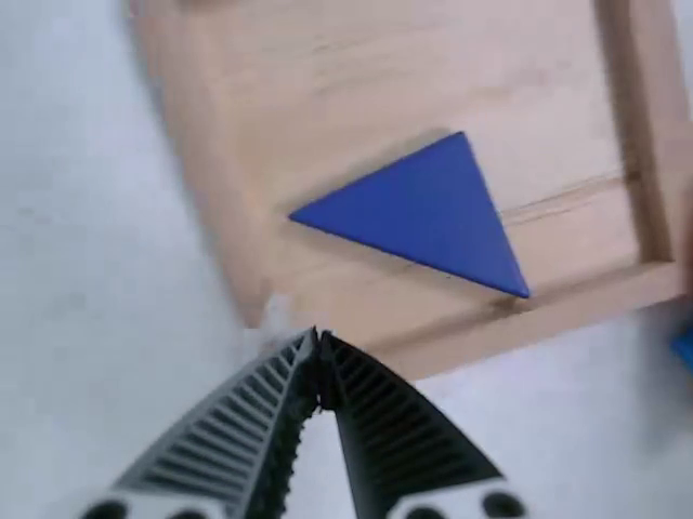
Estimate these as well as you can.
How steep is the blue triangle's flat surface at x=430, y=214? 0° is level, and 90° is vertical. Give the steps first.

Normal (right, down, forward): (-0.01, 0.17, -0.98)
Up: (-0.02, 0.18, -0.98)
Result: 1°

